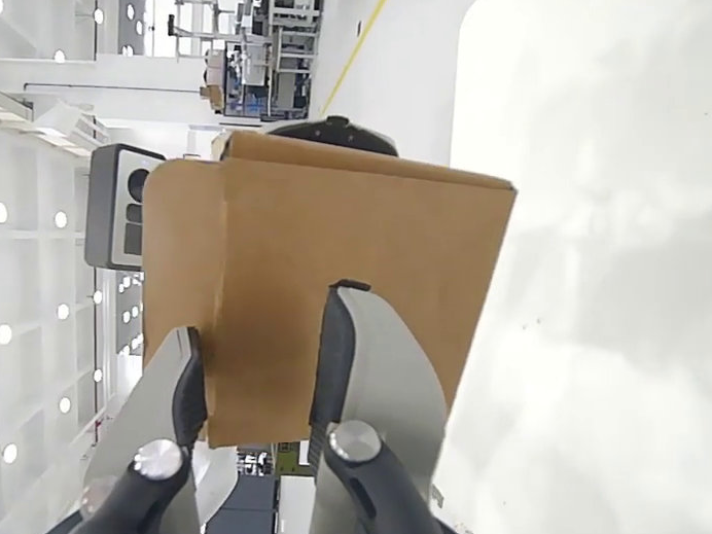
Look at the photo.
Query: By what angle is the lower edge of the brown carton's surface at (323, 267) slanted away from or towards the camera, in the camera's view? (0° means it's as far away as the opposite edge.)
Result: away from the camera by 11 degrees
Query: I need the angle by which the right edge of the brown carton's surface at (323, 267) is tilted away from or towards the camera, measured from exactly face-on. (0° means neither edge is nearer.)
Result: away from the camera by 20 degrees
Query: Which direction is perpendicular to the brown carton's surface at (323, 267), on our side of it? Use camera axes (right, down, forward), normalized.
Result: (0.40, 0.18, -0.90)
